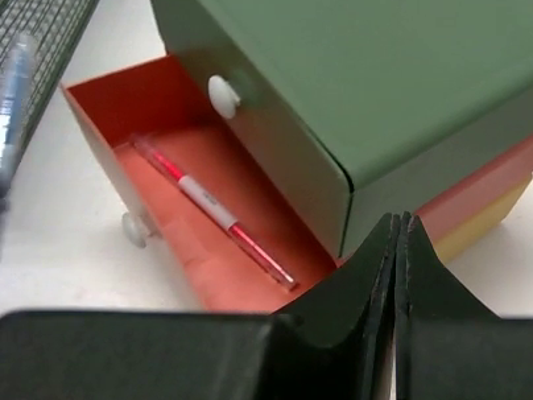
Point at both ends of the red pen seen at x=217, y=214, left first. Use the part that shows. x=135, y=135 and x=295, y=287
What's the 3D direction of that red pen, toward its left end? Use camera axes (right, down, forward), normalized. [-0.66, -0.61, 0.44]
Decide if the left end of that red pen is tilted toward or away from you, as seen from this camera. away from me
